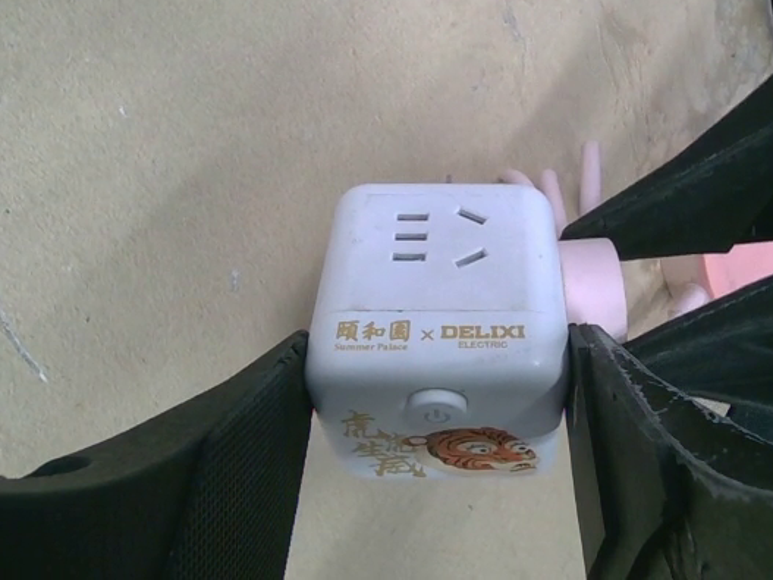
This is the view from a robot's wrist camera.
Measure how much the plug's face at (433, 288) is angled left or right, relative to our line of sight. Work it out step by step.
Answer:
Normal (right, down, forward): (-0.11, -0.57, -0.81)
Result: 4° left
